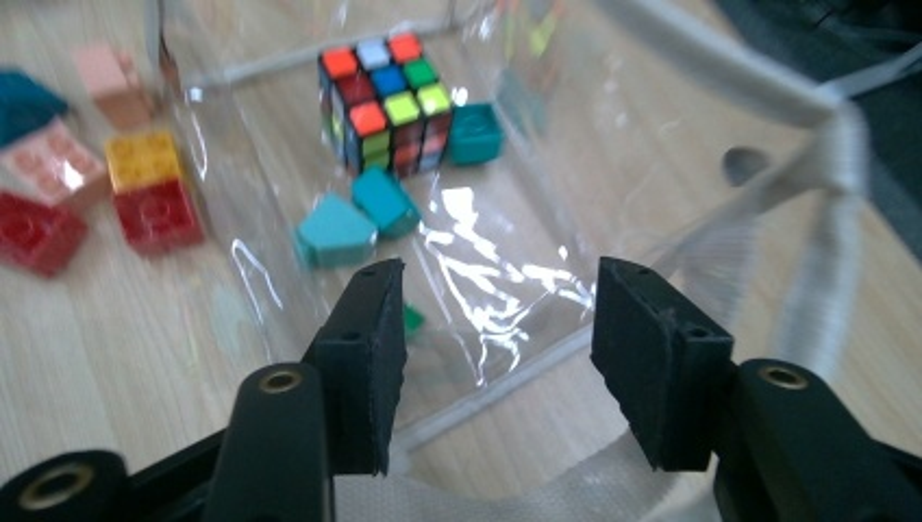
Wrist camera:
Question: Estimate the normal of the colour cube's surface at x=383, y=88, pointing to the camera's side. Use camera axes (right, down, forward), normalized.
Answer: x=0.20, y=-0.35, z=-0.92

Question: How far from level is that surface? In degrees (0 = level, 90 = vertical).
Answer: 0 degrees

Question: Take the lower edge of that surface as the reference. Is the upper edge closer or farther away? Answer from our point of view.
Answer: farther away

